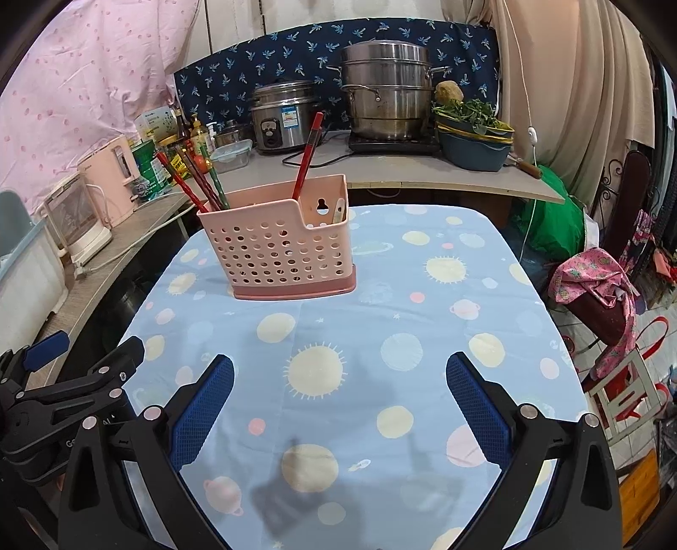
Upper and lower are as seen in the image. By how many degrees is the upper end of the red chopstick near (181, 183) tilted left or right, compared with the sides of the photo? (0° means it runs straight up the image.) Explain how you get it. Ends: upper (157, 152); lower (206, 213)
Result: Left by 39 deg.
